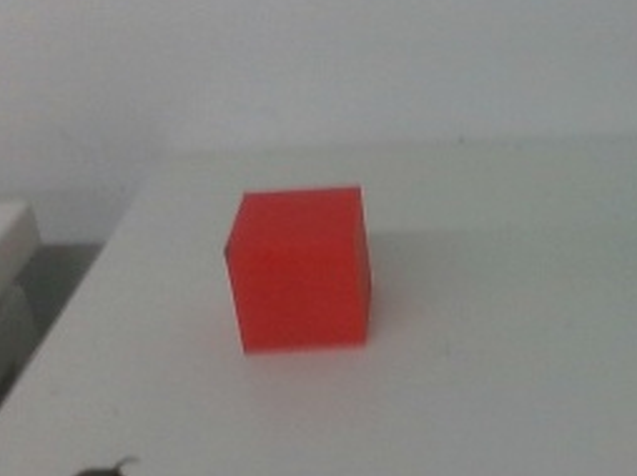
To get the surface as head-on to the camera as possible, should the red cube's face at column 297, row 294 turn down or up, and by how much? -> turn it up by 34 degrees
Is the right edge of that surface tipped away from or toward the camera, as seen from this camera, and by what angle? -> toward by 5 degrees
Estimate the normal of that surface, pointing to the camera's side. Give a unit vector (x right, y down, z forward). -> x=-0.06, y=0.51, z=-0.86
